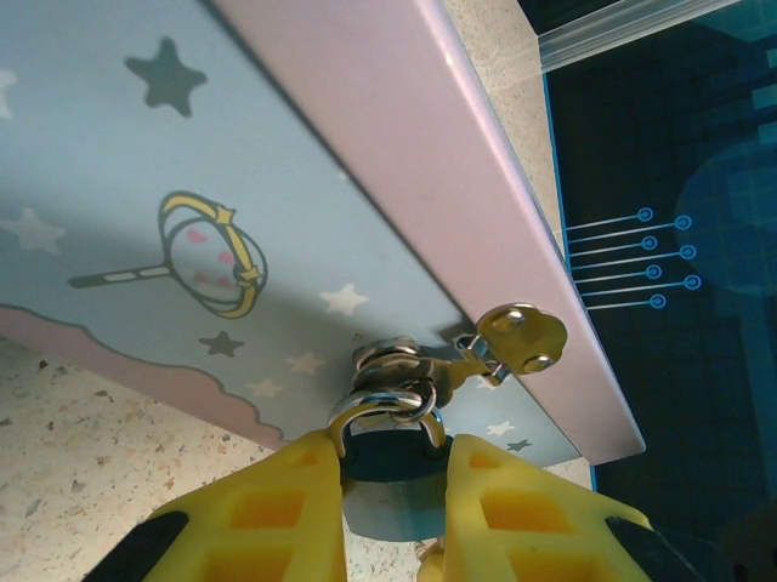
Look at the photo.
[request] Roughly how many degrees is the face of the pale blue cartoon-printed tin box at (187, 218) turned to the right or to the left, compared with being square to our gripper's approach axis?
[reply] To the right by 4 degrees.
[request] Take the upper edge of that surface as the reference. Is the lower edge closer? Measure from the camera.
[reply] No.
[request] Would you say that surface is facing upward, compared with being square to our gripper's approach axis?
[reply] No.
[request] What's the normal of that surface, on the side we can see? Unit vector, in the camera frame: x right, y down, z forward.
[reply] [0.05, 0.72, -0.69]
